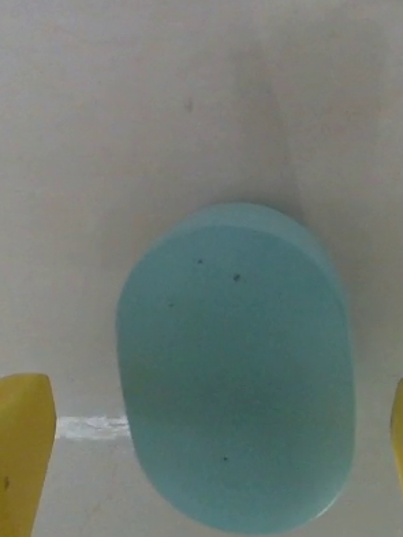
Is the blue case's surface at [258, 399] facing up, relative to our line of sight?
no
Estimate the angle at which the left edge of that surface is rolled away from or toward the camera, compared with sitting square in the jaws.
away from the camera by 5°
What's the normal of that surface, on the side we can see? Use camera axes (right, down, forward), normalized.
(-0.13, 0.40, -0.91)
